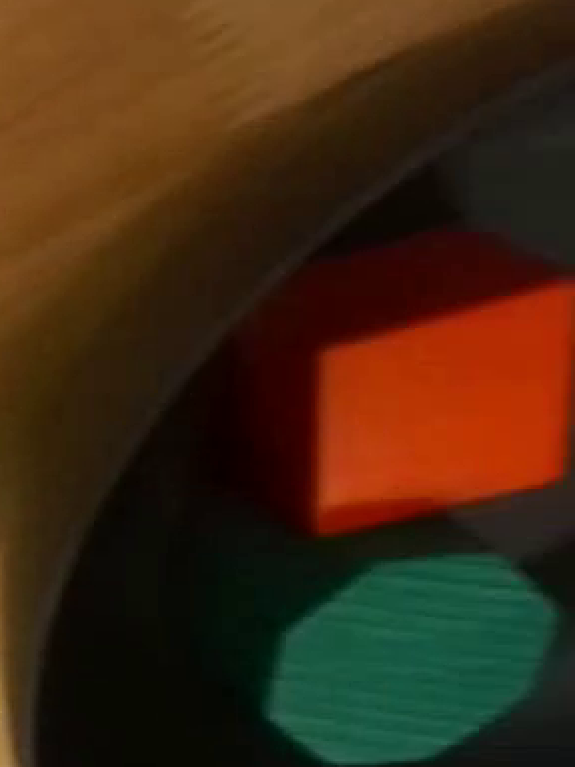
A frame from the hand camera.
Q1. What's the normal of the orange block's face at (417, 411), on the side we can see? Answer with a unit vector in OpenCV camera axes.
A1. x=0.40, y=0.41, z=-0.82

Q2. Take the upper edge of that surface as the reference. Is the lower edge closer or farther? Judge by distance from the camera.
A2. farther

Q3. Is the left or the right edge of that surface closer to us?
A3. the left edge

